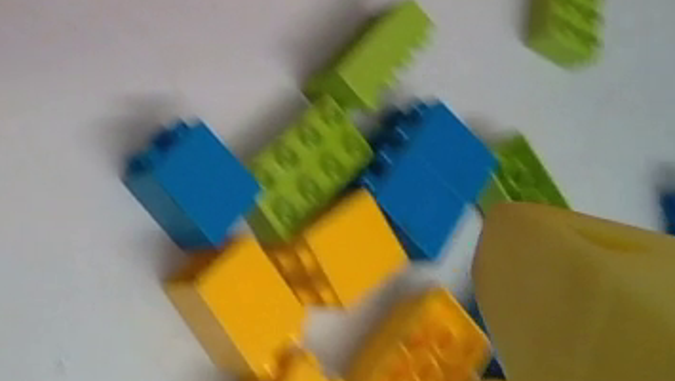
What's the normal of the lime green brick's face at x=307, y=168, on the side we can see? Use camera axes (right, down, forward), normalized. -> x=0.58, y=-0.14, z=-0.80
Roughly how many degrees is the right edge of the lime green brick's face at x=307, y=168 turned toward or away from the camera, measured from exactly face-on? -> 34° away
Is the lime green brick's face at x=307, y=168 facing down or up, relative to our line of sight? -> up
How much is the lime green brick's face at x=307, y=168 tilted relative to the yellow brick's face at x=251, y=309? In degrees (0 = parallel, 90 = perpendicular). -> 2°
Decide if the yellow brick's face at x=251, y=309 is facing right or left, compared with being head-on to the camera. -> right
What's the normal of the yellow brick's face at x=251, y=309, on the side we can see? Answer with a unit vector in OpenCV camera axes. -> x=0.55, y=-0.14, z=-0.82
